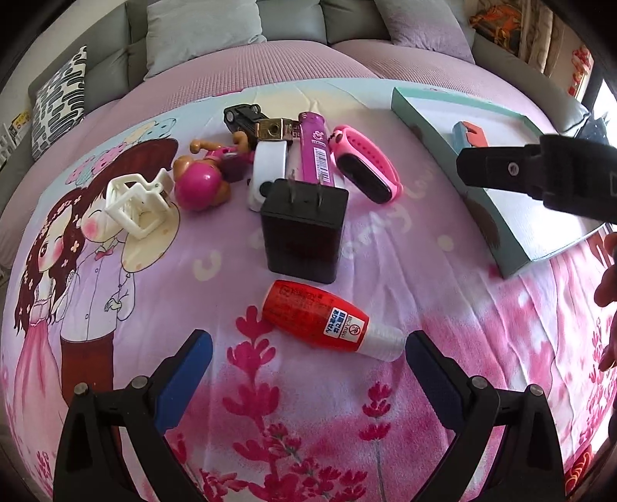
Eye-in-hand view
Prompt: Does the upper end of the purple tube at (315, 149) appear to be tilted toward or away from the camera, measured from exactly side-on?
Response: away from the camera

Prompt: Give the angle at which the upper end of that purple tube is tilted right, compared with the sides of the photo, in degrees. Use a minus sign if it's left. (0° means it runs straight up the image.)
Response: -4

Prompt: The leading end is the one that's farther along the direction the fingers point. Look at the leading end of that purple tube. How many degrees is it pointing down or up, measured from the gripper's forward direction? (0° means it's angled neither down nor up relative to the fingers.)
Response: up by 56 degrees

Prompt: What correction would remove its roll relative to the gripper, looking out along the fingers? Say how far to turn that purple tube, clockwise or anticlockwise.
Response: turn it clockwise by 2 degrees

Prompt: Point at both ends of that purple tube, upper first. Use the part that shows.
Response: (312, 111) and (318, 187)

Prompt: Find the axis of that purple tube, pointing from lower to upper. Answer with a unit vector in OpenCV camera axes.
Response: x=-0.03, y=-0.92, z=0.38

